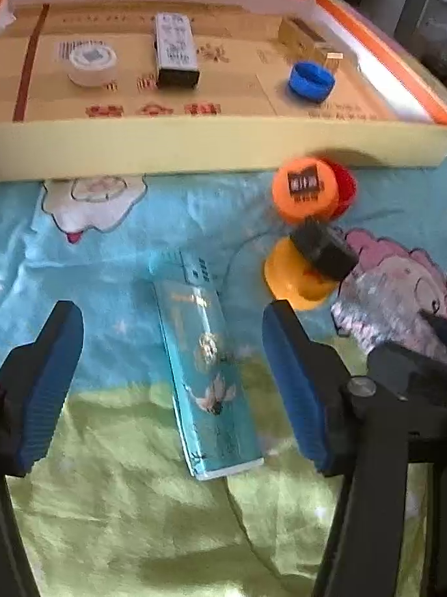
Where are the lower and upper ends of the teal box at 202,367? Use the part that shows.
227,476 and 177,257
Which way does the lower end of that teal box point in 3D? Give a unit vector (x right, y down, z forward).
(0.25, 0.88, -0.40)
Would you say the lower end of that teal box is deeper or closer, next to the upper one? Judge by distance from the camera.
closer
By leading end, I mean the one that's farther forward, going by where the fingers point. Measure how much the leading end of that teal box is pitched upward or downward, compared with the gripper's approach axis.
36 deg up
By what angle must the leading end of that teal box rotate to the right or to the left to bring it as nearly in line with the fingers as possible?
turn it 13 deg right
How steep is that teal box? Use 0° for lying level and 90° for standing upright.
1 deg
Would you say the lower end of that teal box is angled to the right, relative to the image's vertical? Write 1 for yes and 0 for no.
1
